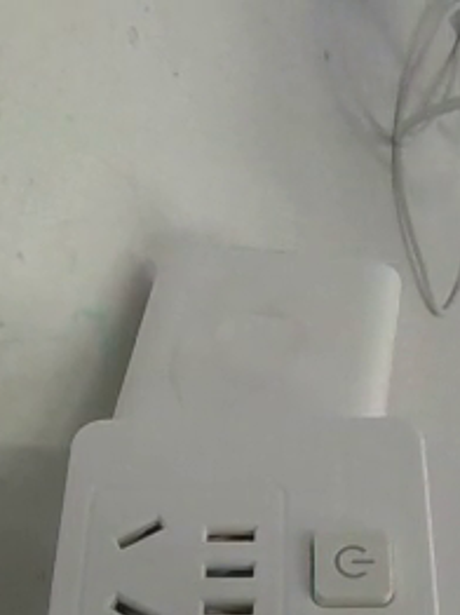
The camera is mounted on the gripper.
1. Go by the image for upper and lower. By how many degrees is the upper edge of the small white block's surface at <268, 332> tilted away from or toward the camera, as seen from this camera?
46 degrees away
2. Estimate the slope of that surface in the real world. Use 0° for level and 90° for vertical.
77 degrees
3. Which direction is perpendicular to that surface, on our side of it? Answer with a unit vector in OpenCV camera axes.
(-0.09, -0.73, -0.67)
